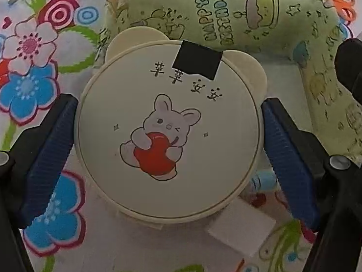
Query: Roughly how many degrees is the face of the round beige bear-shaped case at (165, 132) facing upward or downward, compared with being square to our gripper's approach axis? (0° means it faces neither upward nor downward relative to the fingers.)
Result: 43 degrees up
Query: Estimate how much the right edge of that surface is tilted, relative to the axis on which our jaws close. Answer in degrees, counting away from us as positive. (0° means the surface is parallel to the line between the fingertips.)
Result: -1
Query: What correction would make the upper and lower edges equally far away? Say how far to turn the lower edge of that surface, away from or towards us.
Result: Turn it 6 degrees away from us
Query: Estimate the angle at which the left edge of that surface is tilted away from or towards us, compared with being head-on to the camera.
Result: 0 degrees
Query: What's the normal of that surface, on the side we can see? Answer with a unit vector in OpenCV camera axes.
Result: x=0.05, y=-0.10, z=-0.99
